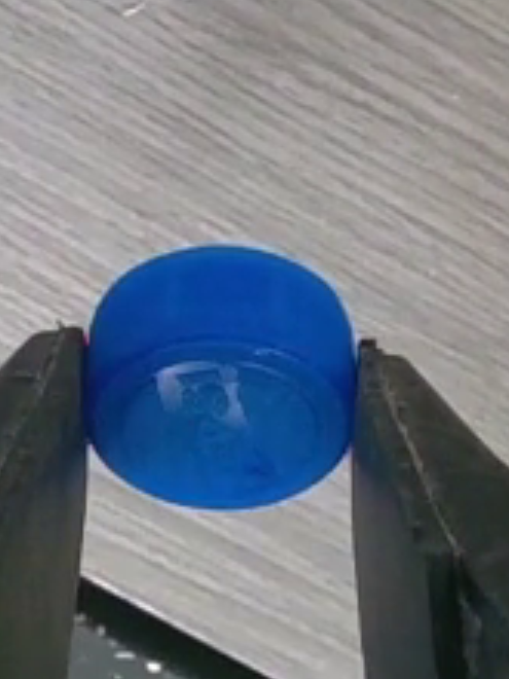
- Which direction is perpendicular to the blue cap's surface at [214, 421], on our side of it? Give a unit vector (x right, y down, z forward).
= [0.01, 0.58, -0.82]
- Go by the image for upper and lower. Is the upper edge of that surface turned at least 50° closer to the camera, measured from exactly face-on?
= no
